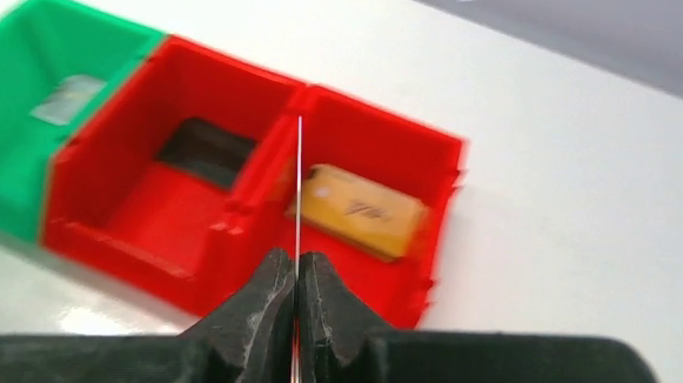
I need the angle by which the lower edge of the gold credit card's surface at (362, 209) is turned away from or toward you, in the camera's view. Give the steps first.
Normal (right, down, forward): [0.15, -0.52, -0.84]
Result: 30 degrees toward me
